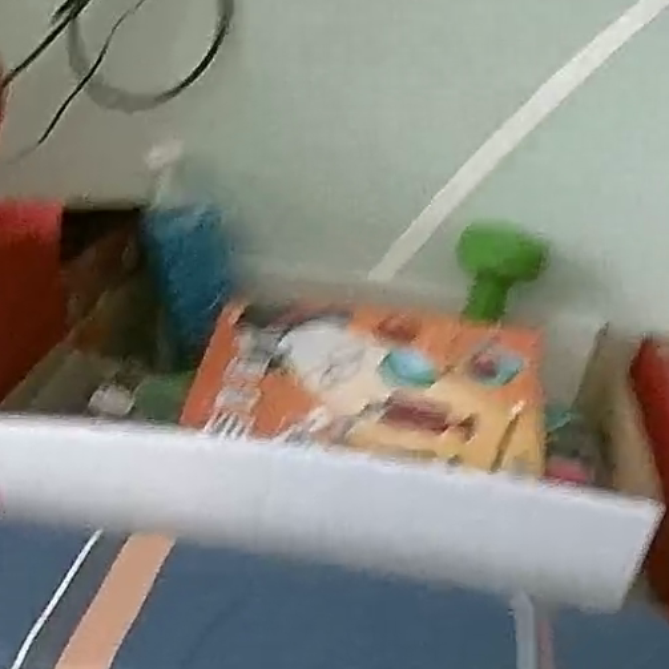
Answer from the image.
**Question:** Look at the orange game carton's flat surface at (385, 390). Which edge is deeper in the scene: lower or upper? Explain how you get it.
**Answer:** Normal (right, down, forward): x=0.03, y=-0.78, z=-0.63
Result: Upper

